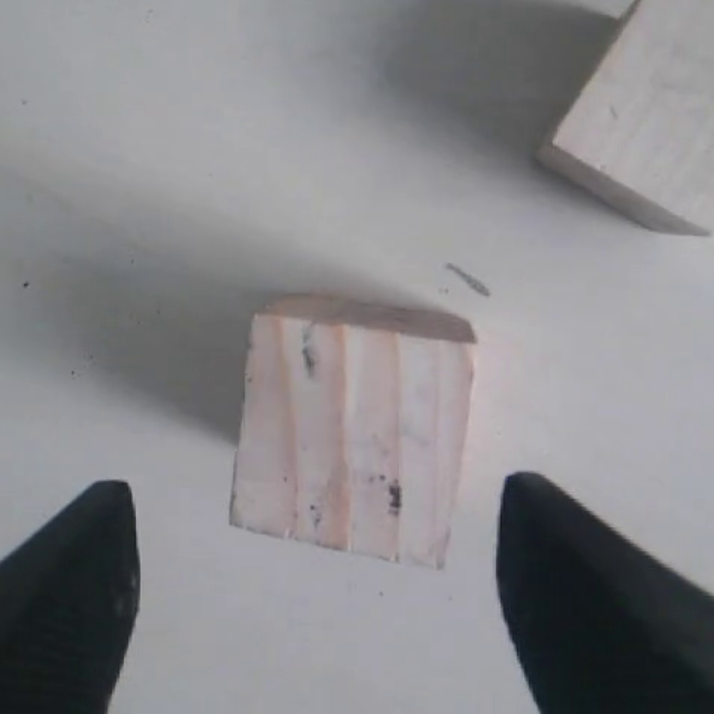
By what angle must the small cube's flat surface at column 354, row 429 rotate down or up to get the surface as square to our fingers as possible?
turn it 13° down
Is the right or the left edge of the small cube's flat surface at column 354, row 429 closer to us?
right
